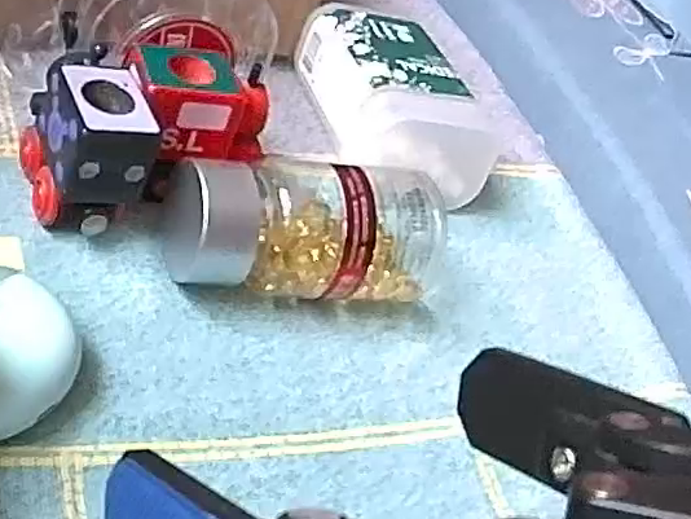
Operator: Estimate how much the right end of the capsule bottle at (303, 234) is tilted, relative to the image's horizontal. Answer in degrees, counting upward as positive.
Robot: -4
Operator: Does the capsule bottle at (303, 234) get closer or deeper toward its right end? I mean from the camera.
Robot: deeper
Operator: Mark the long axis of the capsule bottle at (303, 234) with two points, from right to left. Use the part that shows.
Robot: (444, 244) and (161, 224)
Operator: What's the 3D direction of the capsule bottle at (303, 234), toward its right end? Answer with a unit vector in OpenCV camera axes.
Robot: (0.88, 0.06, 0.46)
